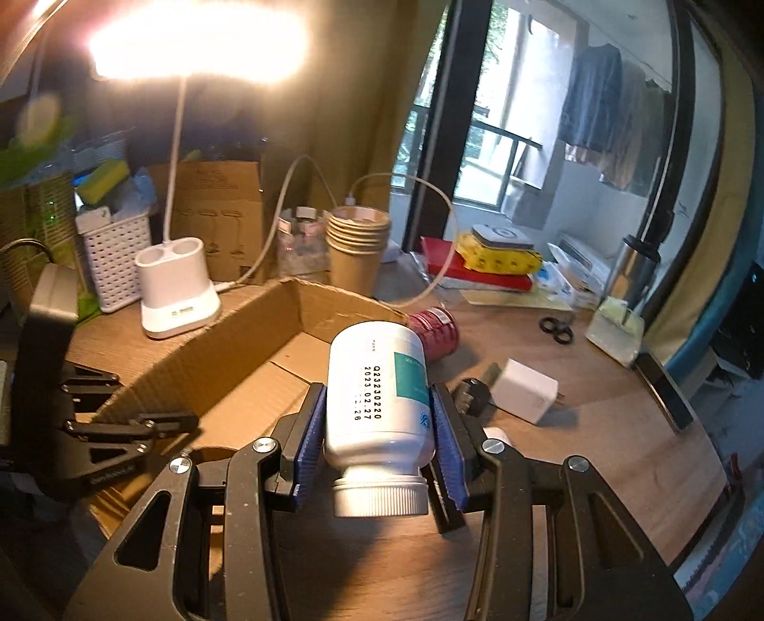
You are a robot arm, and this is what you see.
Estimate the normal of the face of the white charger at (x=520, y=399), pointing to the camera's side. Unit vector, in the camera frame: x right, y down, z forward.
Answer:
[-0.53, 0.43, -0.74]
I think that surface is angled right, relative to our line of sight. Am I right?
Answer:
No.
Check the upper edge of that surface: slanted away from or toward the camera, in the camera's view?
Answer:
Toward.
